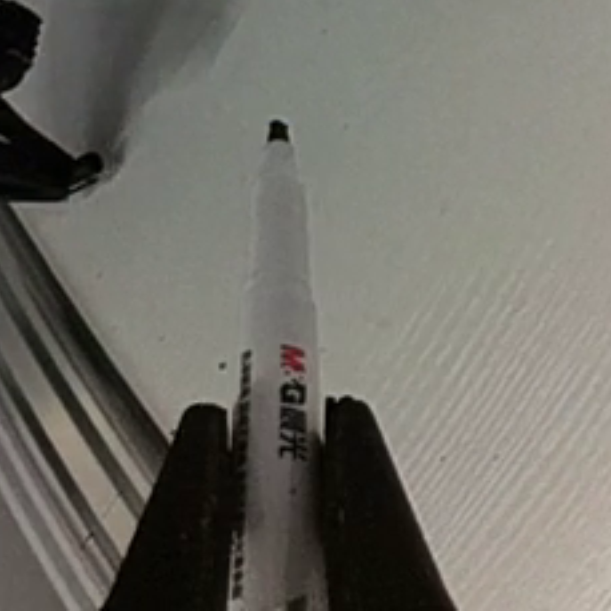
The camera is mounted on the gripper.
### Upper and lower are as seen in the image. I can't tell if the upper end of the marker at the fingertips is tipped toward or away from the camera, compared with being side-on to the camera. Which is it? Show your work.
Ends: upper (284, 124); lower (271, 610)
Axis, lower to upper (right, down, forward): [0.00, -0.74, 0.68]
Result: away from the camera

